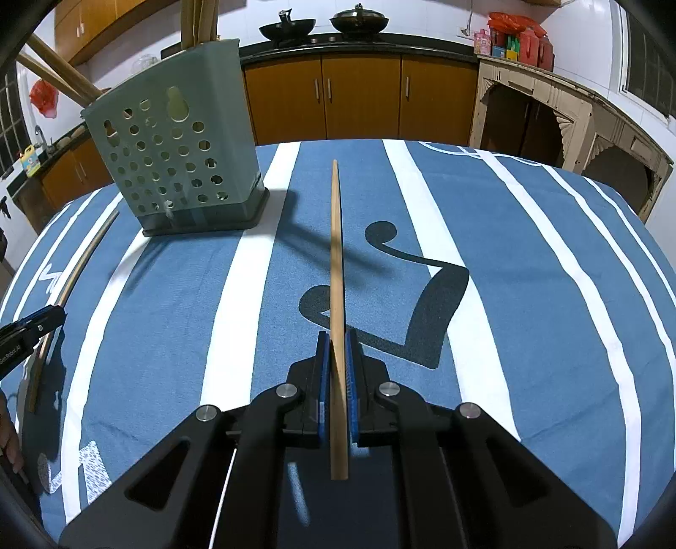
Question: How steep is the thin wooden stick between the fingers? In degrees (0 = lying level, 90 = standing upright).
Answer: 1°

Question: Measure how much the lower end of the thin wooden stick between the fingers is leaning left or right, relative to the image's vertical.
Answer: right by 1°

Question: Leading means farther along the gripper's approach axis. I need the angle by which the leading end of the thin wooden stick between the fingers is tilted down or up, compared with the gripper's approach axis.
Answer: up by 34°

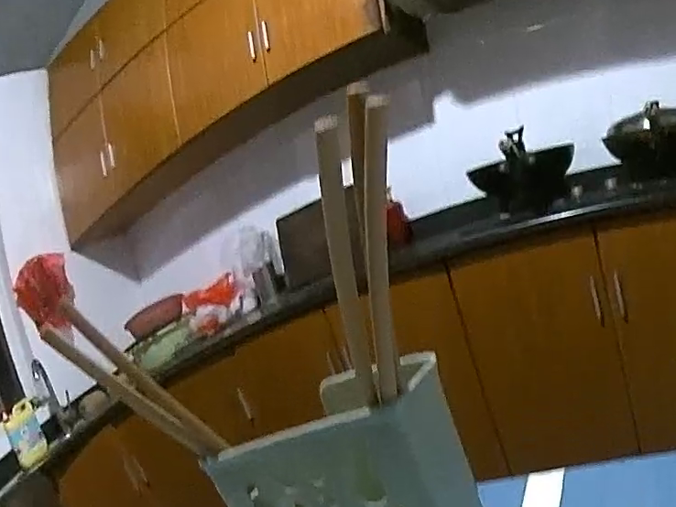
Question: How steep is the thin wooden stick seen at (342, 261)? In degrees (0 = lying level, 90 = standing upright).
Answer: 63°

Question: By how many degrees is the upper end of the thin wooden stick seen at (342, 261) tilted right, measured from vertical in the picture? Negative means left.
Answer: -9

